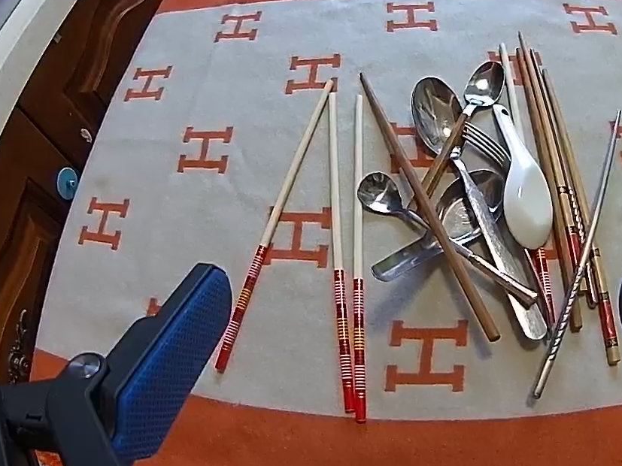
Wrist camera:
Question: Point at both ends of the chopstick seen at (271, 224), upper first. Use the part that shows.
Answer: (332, 78) and (219, 372)

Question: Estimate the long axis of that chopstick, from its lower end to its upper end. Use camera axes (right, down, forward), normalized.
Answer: (0.32, -0.89, 0.31)

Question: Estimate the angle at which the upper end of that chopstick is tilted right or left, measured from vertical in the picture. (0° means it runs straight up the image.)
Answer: right by 21°

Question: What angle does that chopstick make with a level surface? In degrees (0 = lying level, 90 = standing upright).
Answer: 1°

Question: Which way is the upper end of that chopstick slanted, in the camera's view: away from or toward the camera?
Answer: away from the camera

